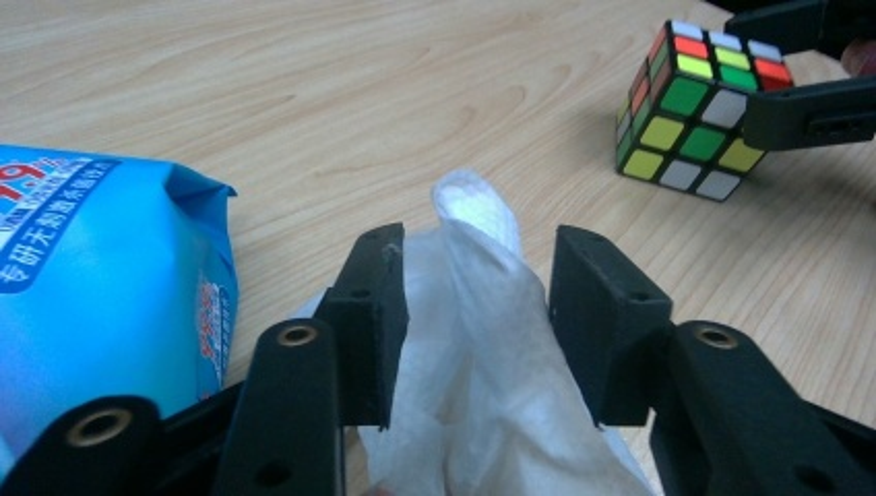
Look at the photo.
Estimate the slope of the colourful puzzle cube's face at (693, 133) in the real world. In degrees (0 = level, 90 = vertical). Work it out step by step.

Normal (right, down, forward): x=-0.26, y=0.73, z=-0.63
Up: x=0.14, y=-0.62, z=-0.77
Result: 90°.

